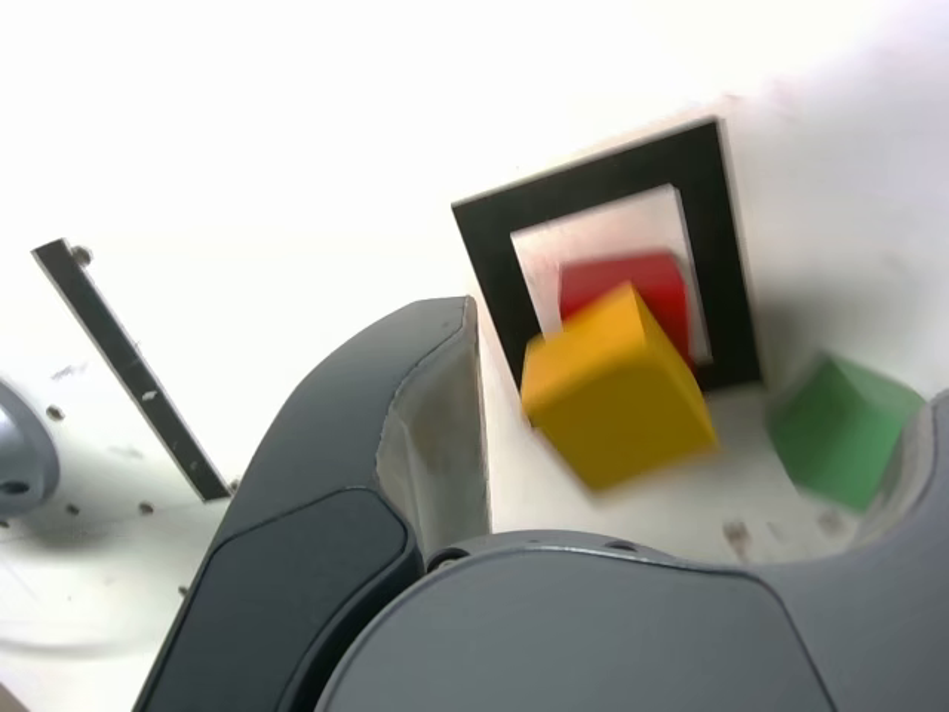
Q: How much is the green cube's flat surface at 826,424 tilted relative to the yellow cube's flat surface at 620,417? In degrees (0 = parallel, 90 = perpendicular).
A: 90 degrees.
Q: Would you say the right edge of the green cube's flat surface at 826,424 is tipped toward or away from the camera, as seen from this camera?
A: Toward the camera.
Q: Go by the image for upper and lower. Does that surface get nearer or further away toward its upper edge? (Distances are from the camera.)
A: Further away.
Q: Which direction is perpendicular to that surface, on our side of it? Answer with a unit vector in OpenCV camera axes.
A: x=-0.92, y=-0.39, z=-0.05
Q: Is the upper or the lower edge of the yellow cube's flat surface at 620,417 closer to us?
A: The upper edge.
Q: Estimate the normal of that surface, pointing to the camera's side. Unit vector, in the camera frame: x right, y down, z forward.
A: x=-0.14, y=0.44, z=-0.89
